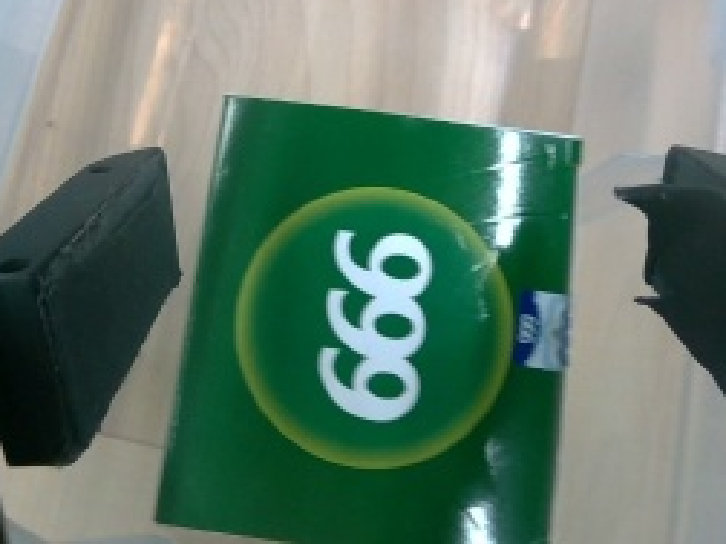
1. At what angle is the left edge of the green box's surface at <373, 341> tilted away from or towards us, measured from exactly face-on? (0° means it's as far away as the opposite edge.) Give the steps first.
Normal (right, down, forward): (0.02, -0.04, -1.00)
Result: Towards us by 2 degrees
